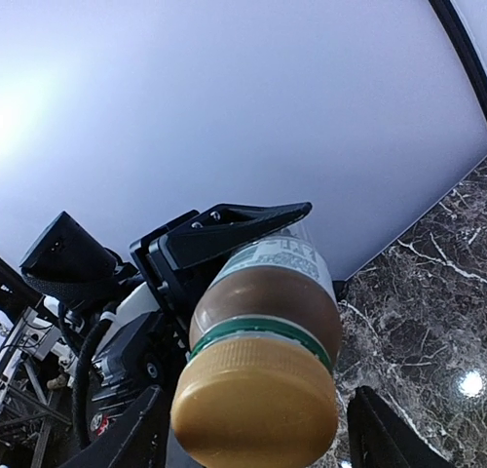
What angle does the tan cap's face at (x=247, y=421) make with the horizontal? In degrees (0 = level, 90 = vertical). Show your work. Normal (right, down, forward): [-0.15, 0.15, -0.98]
Up: [-0.65, -0.65, -0.40]
Result: 67 degrees
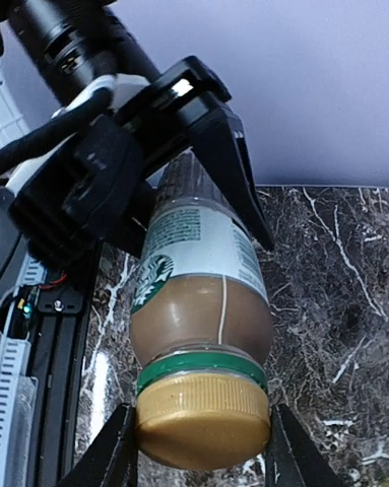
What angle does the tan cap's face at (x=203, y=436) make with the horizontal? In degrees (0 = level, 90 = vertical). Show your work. Normal (right, down, forward): [0.03, 0.36, -0.93]
Up: [-0.01, -0.63, -0.77]
Result: 61 degrees
